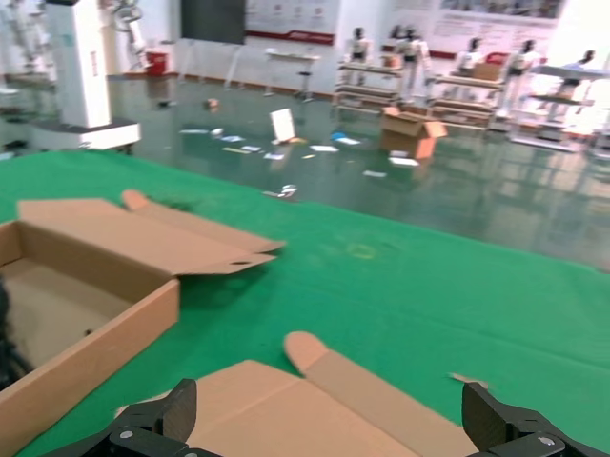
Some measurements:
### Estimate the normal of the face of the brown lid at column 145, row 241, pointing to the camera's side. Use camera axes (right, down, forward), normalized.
x=0.23, y=-0.96, z=-0.16

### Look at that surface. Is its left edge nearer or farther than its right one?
nearer

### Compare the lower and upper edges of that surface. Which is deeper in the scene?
the upper edge

